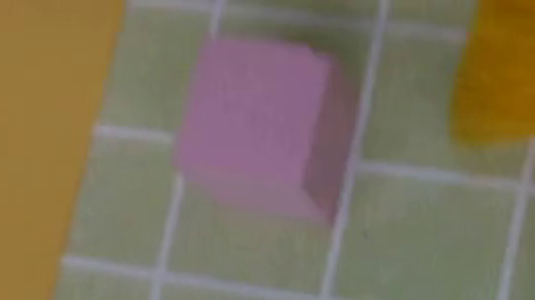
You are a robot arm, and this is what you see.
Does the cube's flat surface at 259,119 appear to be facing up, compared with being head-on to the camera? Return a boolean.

true

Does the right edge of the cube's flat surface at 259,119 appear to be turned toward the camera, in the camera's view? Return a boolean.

true

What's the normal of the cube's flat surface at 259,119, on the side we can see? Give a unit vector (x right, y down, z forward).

x=-0.27, y=-0.36, z=-0.89

